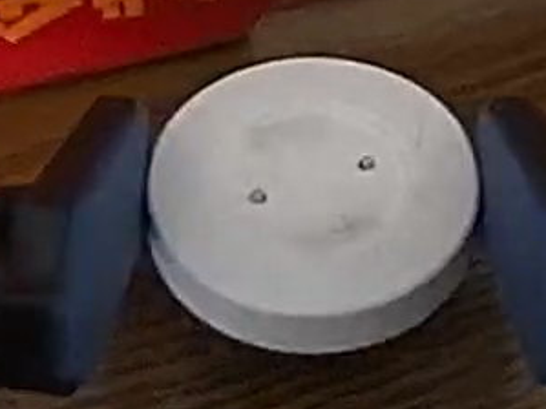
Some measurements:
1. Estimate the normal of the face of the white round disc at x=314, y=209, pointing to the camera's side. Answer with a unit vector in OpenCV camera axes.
[-0.02, -0.56, -0.83]
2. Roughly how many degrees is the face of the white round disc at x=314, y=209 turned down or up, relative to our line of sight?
34° up
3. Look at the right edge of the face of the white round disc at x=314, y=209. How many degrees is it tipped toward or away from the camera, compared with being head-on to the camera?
0°
